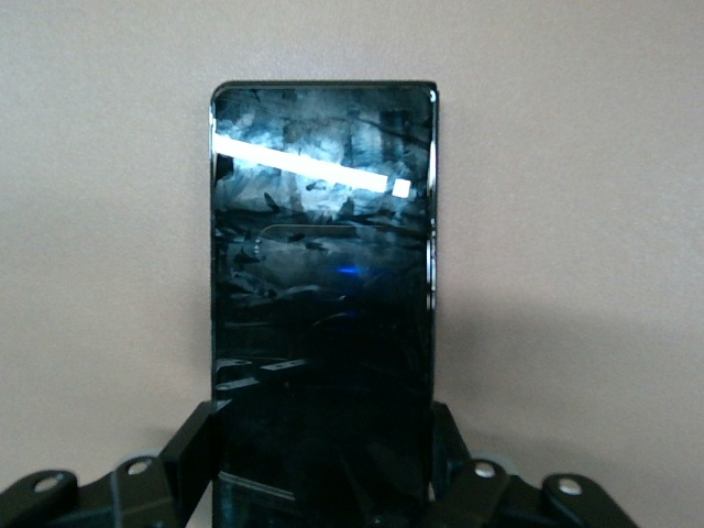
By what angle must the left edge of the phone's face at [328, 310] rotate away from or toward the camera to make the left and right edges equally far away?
turn it 7 degrees toward the camera
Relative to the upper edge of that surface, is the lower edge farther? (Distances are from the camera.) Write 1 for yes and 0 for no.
1
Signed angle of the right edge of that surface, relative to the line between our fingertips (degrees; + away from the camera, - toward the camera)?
-4
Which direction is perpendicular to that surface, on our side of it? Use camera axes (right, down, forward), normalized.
[-0.07, 0.08, -0.99]
